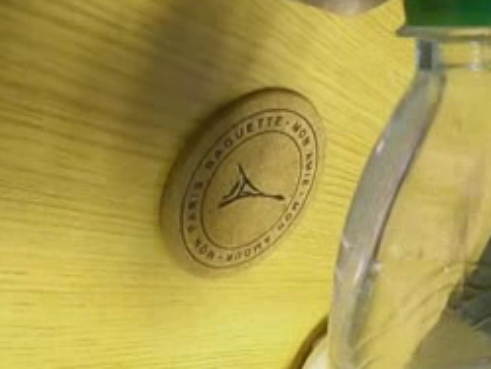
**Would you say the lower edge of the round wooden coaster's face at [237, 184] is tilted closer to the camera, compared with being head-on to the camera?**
No

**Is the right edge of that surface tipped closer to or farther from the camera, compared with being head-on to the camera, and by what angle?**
Farther from the camera by 46 deg

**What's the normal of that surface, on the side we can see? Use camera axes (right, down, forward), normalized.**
(0.69, 0.30, -0.65)

